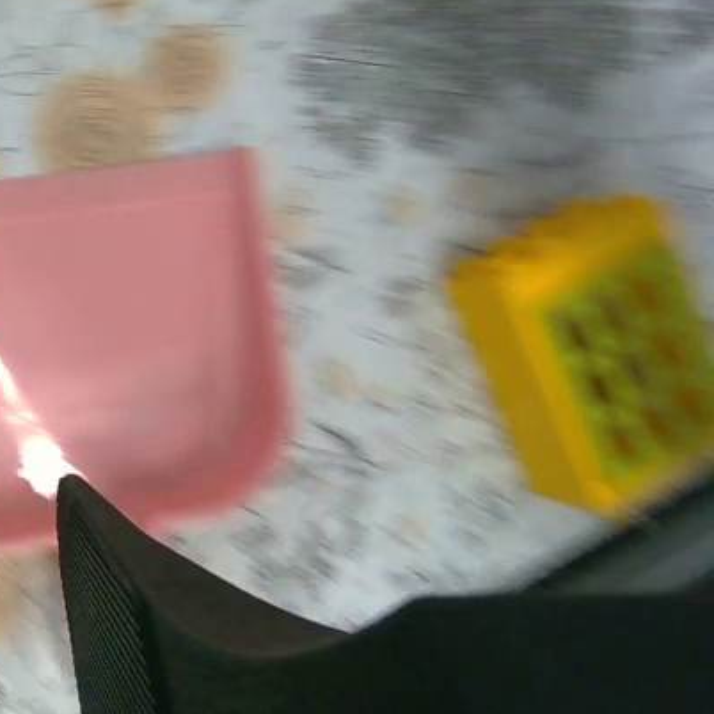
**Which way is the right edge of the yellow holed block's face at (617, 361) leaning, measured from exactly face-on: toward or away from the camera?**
away

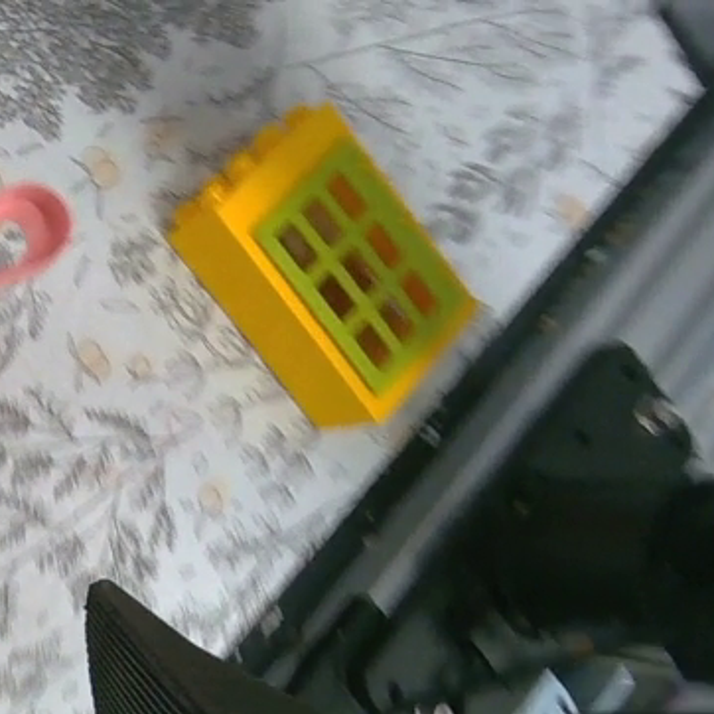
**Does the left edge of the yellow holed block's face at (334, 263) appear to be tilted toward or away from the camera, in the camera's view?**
toward

